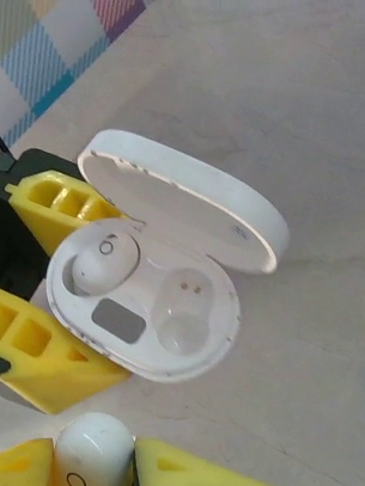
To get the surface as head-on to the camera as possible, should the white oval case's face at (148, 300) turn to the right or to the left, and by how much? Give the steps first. Normal (right, down, forward): (0.00, -0.36, -0.93)
Result: turn it 4° right
